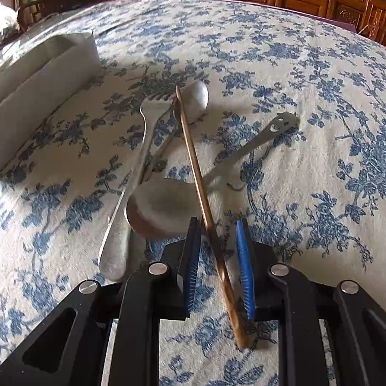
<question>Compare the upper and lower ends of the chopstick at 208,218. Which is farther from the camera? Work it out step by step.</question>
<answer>Ends: upper 176,86; lower 244,348
Axis, lower to upper (right, down, forward): x=-0.19, y=-0.86, z=0.48
Result: upper</answer>
